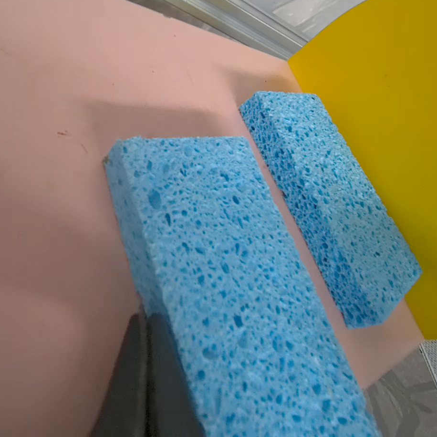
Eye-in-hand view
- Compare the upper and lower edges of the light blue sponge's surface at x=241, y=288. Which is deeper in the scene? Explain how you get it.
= Normal (right, down, forward): x=0.53, y=-0.43, z=-0.73
Result: the upper edge
